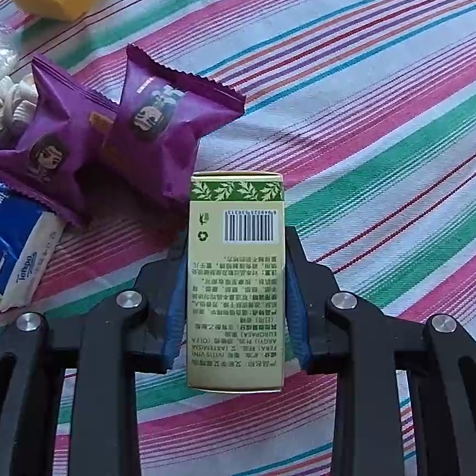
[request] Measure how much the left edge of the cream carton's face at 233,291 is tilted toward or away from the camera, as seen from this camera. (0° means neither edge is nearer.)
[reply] 4 degrees away
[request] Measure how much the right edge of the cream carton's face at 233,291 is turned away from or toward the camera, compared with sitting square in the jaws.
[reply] 4 degrees toward
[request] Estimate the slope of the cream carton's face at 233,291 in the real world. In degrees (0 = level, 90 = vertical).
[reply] 4 degrees
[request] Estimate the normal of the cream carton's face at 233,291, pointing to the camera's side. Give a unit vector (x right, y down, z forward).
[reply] x=-0.05, y=-0.11, z=-0.99
